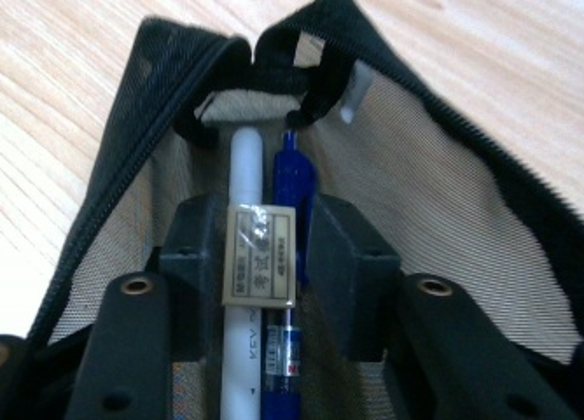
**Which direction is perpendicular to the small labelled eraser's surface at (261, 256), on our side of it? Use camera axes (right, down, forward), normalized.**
(0.21, -0.27, -0.94)

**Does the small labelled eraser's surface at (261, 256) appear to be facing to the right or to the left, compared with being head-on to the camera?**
to the right

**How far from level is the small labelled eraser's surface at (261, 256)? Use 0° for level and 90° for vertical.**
5 degrees

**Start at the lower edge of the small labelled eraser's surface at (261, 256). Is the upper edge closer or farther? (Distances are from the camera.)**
farther

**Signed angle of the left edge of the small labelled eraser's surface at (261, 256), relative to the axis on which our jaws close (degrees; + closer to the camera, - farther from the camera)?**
2

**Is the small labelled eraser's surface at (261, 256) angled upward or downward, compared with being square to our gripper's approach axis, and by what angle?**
34 degrees upward

